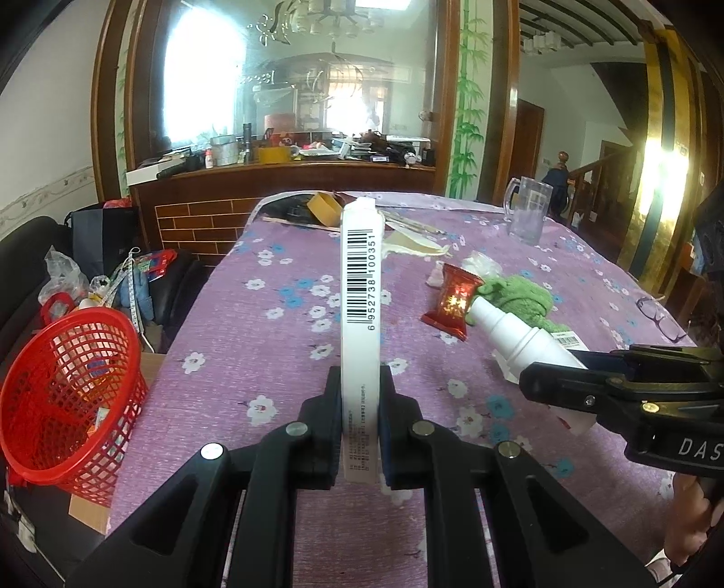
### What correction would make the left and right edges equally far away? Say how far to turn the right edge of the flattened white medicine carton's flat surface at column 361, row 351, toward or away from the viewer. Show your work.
Normal (right, down, forward): x=-0.11, y=0.02, z=-0.99
Result: turn it away from the viewer by 6°

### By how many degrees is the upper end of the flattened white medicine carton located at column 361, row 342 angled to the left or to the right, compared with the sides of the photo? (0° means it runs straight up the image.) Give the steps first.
Ends: upper column 361, row 197; lower column 360, row 486
Result: 0°

